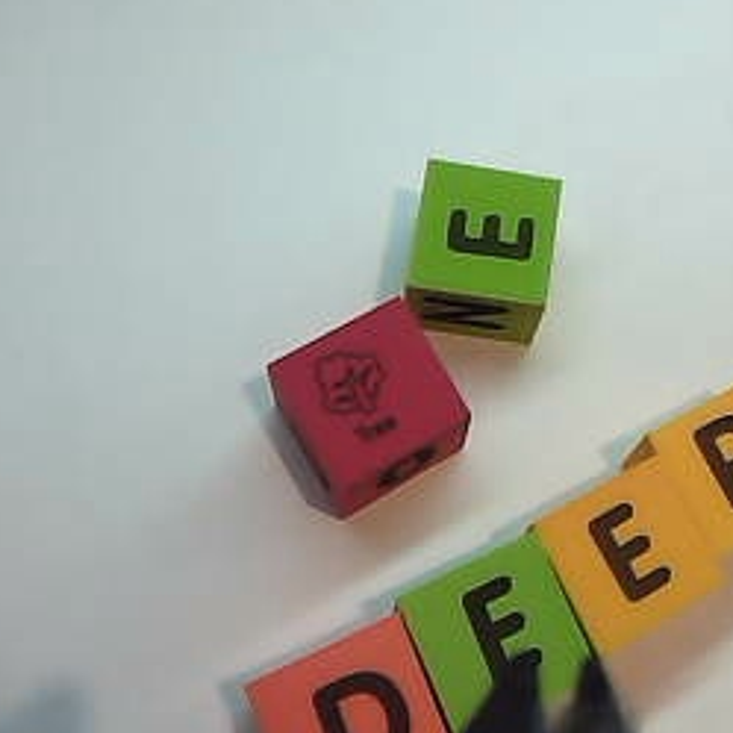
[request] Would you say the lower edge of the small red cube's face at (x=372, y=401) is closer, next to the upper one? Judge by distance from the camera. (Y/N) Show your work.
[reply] Normal (right, down, forward): [-0.02, -0.25, -0.97]
Result: Y
